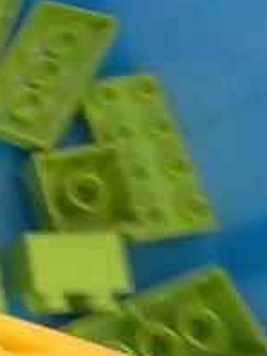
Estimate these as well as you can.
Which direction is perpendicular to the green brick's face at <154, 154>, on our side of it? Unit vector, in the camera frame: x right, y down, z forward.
x=0.43, y=-0.27, z=-0.86
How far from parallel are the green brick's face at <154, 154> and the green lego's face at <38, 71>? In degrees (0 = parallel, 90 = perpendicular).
10°
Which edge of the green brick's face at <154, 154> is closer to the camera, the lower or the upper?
The lower edge
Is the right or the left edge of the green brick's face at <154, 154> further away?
The right edge
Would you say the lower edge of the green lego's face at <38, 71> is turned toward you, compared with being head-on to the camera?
Yes
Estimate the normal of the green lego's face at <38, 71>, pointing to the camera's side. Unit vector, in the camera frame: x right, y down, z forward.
x=0.26, y=-0.31, z=-0.91
